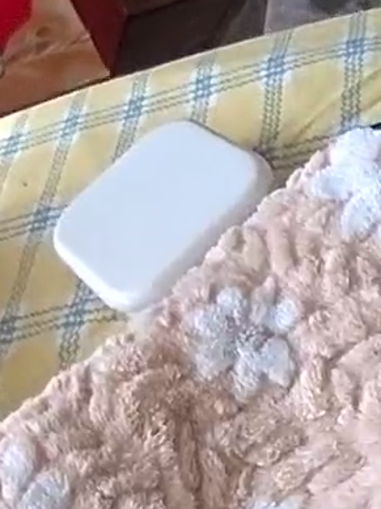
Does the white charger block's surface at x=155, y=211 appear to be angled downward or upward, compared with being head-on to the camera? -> Up.
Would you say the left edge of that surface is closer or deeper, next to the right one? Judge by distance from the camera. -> Deeper.
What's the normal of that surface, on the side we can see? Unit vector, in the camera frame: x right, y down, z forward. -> (-0.43, -0.62, -0.66)
